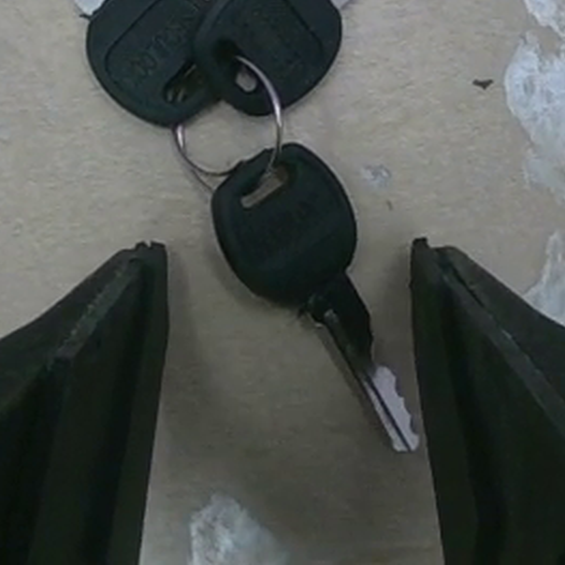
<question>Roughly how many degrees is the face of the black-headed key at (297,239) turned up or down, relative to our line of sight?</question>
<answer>2 degrees up</answer>
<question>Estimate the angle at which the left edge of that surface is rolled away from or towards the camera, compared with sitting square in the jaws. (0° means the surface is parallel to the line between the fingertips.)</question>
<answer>5 degrees towards</answer>
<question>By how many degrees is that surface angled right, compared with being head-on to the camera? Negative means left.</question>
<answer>5</answer>
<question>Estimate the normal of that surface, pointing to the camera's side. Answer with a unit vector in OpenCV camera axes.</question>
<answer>x=0.08, y=0.00, z=-1.00</answer>
